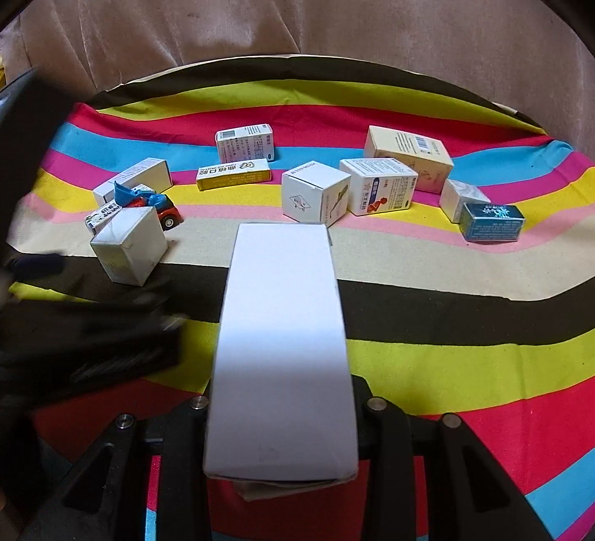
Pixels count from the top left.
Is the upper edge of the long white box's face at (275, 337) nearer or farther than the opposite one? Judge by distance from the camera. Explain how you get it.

Normal (right, down, forward): (0.06, -0.53, -0.84)
Result: farther

